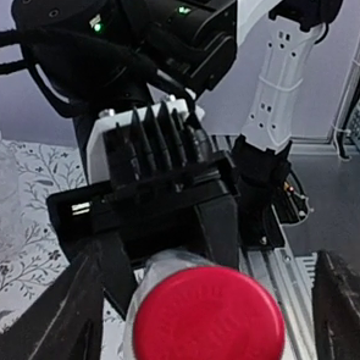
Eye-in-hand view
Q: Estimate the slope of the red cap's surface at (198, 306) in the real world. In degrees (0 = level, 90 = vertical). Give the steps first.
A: Normal (right, down, forward): (0.02, -0.19, -0.98)
Up: (0.12, -0.76, -0.63)
Result: 40°
